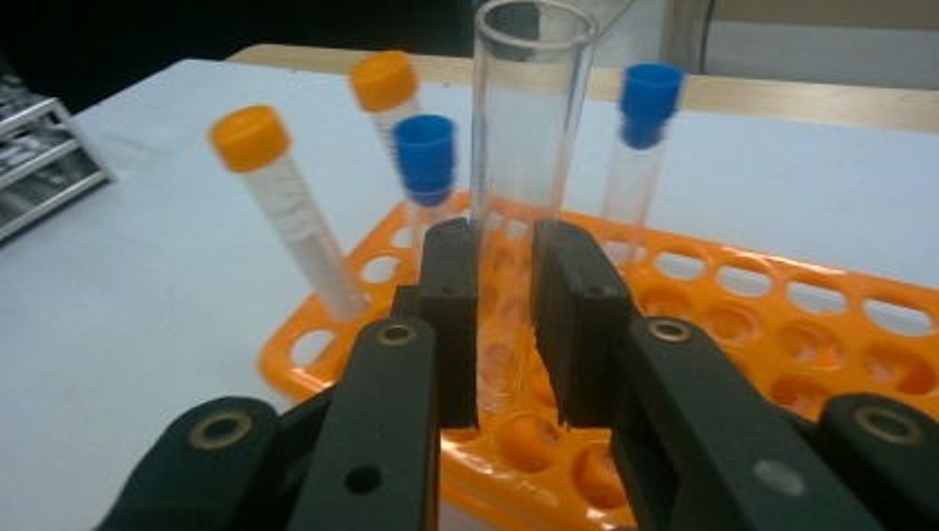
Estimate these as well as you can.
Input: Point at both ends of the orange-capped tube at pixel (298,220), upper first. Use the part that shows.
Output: (235,112) and (354,317)
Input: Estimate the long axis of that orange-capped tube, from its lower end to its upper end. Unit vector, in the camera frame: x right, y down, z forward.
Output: (-0.20, -0.70, -0.69)
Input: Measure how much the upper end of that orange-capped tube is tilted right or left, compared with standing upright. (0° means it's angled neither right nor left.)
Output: 3 deg left
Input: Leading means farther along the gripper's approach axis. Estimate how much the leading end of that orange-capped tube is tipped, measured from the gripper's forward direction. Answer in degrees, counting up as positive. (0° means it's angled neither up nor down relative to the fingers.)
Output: -62
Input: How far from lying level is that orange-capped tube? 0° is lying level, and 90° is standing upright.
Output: 87 deg
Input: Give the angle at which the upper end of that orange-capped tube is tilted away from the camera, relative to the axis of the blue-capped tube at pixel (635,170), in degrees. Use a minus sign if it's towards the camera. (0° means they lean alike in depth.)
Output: 6
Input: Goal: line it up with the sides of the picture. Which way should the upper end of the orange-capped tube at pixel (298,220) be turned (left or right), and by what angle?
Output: turn it 30 deg right
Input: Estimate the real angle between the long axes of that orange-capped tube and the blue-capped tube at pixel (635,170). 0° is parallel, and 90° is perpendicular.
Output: 6 deg
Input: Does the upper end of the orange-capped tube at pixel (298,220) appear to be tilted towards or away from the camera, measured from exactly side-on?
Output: towards
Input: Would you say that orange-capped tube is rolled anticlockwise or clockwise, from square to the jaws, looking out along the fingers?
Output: anticlockwise
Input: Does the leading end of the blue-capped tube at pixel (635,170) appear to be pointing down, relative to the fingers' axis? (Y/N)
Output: Y
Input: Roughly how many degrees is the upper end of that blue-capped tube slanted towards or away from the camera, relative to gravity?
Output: 3 deg towards
